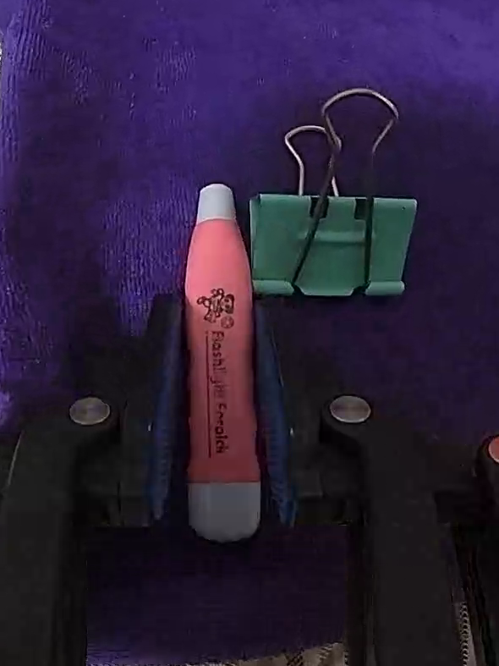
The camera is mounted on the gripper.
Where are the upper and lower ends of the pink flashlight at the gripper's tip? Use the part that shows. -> <214, 184> and <227, 541>
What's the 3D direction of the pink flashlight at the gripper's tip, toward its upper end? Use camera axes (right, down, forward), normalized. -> x=-0.06, y=-0.96, z=0.26
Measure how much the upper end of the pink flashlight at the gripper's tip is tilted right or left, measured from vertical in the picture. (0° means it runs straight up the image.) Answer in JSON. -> {"direction": "left", "degrees": 2}
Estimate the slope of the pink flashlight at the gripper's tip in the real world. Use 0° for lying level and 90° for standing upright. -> 3 degrees
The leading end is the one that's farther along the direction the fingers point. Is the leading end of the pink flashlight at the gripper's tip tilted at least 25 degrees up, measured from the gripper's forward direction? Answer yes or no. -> Yes
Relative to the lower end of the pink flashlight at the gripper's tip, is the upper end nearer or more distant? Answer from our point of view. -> More distant
